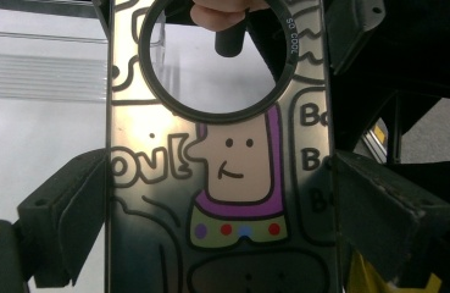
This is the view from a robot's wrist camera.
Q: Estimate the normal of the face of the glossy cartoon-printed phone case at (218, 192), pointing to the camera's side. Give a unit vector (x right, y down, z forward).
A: (0.12, -0.10, -0.99)
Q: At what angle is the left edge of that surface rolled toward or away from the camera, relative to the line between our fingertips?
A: 0°
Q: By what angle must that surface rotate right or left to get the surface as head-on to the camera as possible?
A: turn it left by 5°
